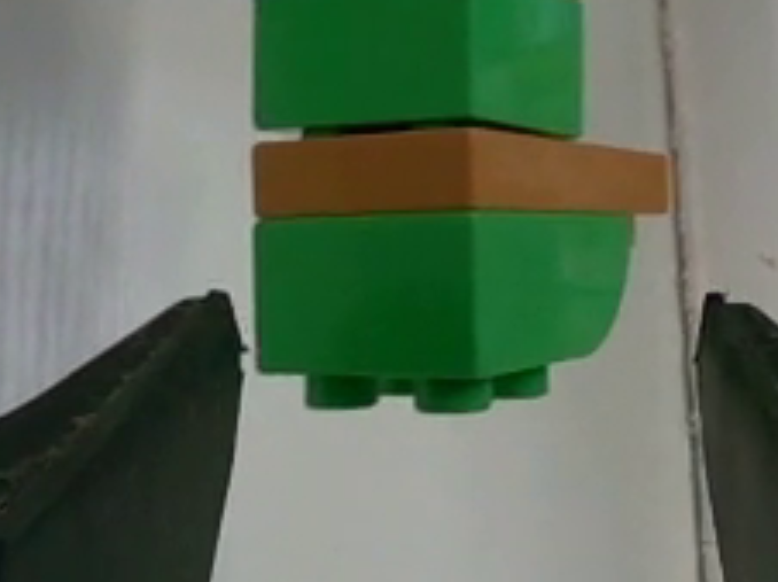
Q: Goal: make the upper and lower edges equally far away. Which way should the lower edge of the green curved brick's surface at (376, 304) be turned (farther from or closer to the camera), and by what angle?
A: turn it closer to the camera by 5 degrees
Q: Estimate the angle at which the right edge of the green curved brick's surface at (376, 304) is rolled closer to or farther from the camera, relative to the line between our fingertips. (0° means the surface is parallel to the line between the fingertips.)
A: closer by 27 degrees
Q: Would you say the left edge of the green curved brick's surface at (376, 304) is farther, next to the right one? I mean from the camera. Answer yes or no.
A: yes
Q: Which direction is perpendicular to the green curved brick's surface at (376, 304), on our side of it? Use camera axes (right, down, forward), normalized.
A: [-0.53, 0.06, -0.84]
